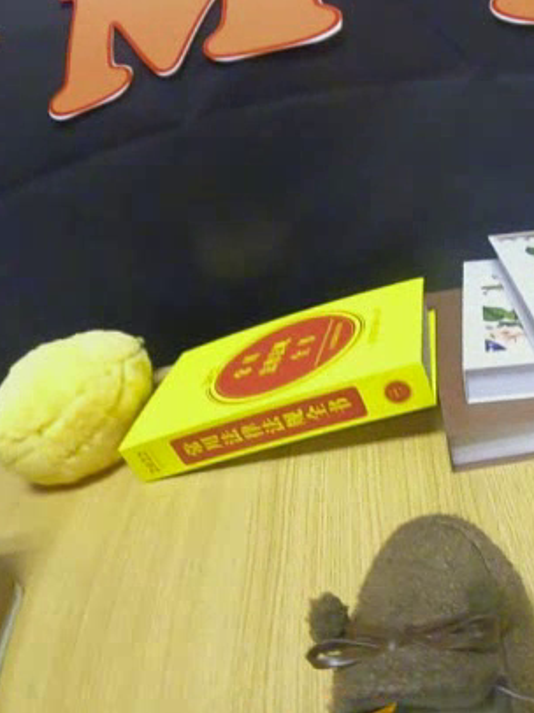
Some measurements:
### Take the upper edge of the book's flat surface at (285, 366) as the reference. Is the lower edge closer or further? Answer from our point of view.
Closer

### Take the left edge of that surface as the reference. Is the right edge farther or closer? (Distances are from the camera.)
Closer

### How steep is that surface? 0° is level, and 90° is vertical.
9 deg

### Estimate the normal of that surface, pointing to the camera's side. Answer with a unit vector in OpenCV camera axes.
(-0.43, -0.82, -0.38)

